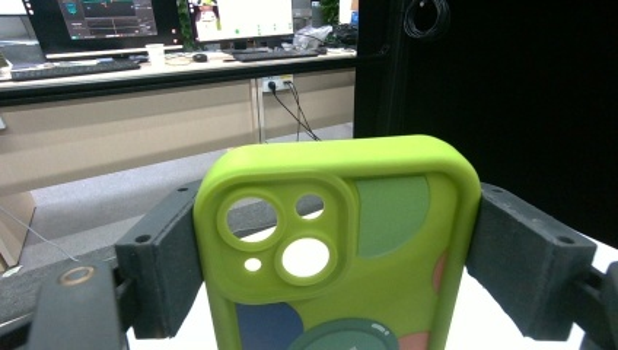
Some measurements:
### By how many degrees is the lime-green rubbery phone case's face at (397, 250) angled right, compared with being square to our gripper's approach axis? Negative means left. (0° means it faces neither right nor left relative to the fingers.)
6

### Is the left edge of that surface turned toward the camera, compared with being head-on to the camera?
Yep.

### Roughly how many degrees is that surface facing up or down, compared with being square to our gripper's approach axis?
Down by 2°.

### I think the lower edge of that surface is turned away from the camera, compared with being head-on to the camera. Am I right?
Yep.

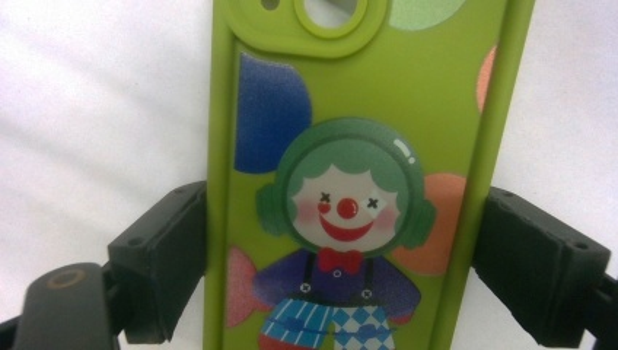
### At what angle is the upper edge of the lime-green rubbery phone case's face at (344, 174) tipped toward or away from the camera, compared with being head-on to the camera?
Toward the camera by 12°.

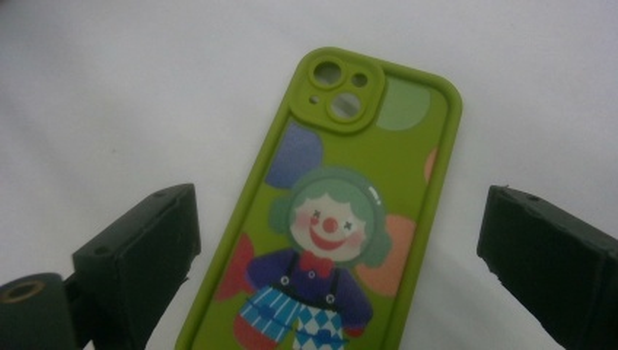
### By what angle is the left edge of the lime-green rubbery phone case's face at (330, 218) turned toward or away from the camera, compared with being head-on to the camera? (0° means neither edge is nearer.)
0°.

